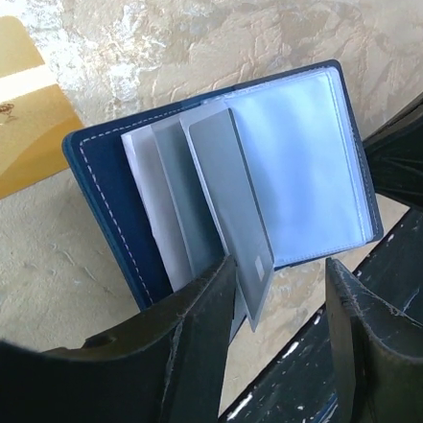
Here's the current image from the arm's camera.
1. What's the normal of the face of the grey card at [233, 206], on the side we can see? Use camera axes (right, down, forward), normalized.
x=0.87, y=-0.19, z=-0.45
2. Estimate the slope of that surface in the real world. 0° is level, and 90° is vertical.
39 degrees
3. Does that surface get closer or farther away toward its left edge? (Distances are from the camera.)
closer
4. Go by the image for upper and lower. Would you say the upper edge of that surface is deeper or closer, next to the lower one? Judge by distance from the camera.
deeper
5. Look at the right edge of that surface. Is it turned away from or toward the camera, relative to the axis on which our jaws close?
away
